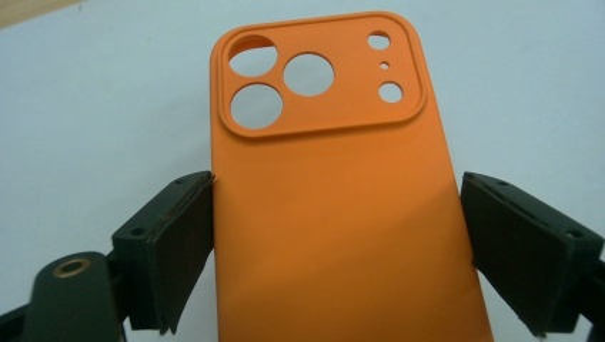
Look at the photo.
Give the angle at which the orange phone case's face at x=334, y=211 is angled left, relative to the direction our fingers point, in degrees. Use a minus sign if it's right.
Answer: 2
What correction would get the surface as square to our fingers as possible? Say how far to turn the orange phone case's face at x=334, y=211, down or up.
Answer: Turn it down by 30°.
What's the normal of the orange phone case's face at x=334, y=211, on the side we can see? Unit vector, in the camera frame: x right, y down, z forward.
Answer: (-0.03, -0.21, -0.98)
